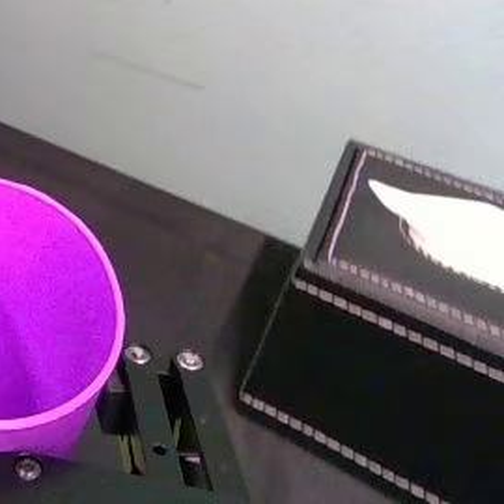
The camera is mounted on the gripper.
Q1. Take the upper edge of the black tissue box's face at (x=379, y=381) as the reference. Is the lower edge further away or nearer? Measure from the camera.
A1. further away

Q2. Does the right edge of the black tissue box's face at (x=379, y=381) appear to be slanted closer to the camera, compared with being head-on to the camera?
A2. yep

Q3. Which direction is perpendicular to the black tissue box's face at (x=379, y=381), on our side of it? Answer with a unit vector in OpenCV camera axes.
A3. [-0.26, 0.53, -0.81]

